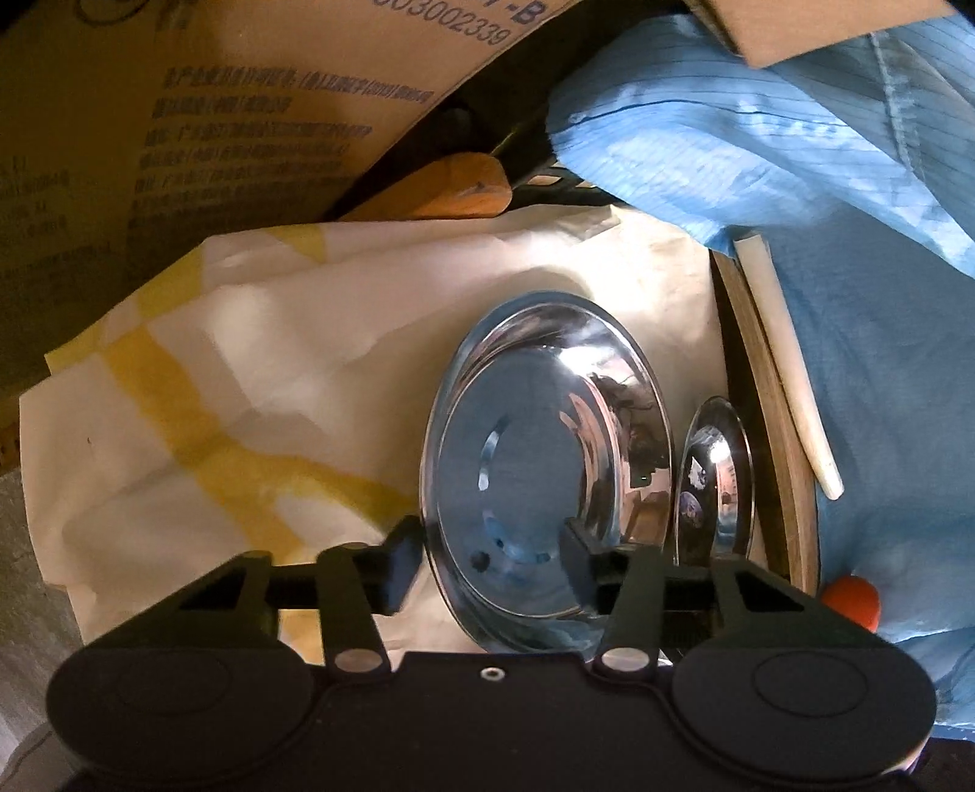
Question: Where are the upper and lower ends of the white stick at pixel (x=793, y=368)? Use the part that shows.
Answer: (x=740, y=239) and (x=828, y=501)

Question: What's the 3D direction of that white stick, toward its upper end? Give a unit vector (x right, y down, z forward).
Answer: x=-0.54, y=-0.81, z=-0.22

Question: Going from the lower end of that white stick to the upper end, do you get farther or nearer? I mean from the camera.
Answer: Nearer

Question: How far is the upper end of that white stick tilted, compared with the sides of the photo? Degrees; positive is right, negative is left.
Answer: -18

